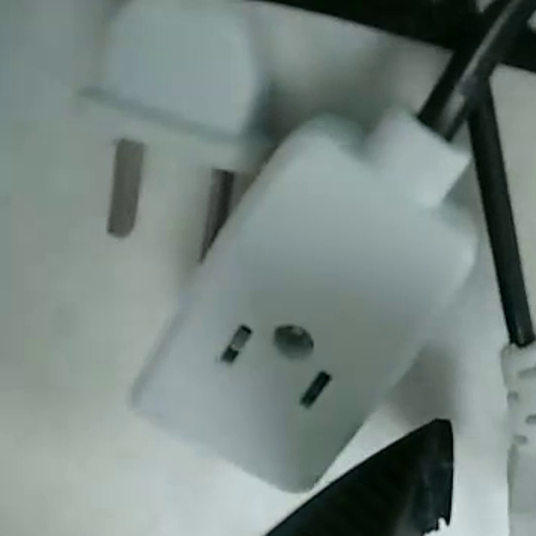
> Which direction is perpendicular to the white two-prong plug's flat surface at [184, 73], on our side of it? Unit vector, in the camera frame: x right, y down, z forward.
[-0.31, 0.33, -0.89]
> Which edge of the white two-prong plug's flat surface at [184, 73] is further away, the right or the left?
Left.
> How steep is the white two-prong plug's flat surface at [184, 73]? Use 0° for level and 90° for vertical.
1 degree.
